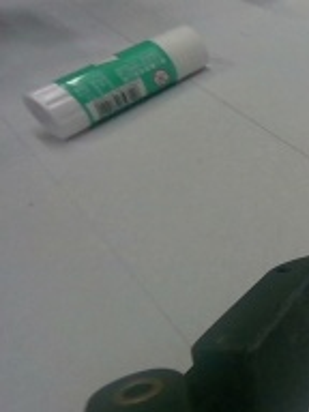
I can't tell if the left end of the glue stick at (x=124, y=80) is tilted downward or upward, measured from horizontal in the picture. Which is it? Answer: downward
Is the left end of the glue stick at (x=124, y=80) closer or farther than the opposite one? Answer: closer
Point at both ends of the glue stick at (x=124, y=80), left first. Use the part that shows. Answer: (x=36, y=124) and (x=202, y=40)
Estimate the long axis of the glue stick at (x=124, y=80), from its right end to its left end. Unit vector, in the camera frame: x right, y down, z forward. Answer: x=-0.72, y=0.62, z=-0.30
